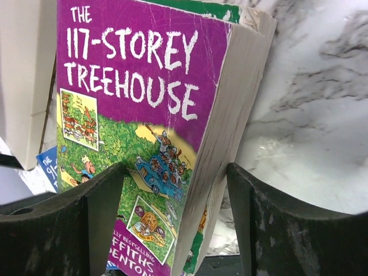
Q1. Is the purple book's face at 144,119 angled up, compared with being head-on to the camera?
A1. No

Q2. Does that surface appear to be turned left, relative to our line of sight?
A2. Yes

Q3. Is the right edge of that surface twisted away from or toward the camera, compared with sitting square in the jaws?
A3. Toward the camera

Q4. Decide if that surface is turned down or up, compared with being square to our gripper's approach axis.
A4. Up

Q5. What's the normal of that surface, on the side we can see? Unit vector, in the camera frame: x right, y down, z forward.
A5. x=-0.50, y=0.29, z=-0.81

